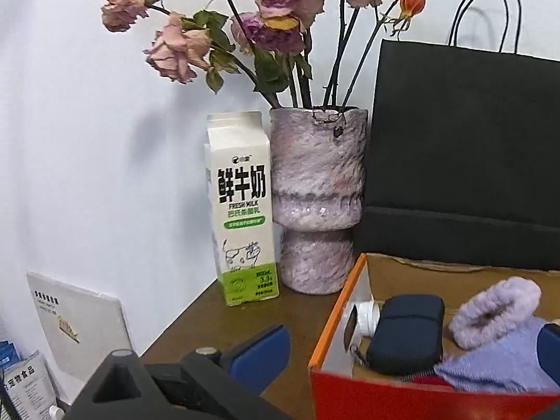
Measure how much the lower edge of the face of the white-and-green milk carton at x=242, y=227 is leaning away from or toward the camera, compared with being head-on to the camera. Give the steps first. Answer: Normal (right, down, forward): x=0.28, y=0.24, z=-0.93
Result: 17° away
